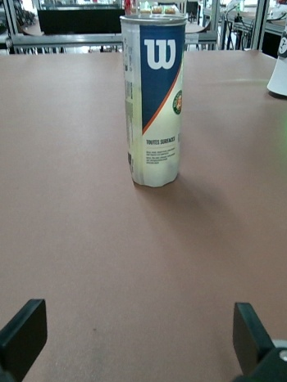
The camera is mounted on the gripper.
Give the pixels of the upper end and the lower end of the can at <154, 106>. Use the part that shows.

<155, 14> and <154, 186>

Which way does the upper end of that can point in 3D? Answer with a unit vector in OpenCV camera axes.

x=-0.01, y=-0.84, z=-0.55

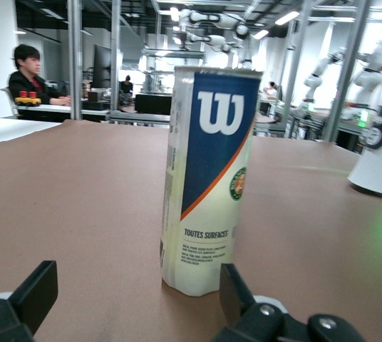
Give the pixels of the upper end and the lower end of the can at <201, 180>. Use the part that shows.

<218, 67> and <183, 294>

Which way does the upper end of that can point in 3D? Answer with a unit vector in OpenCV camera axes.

x=0.13, y=-0.95, z=-0.29

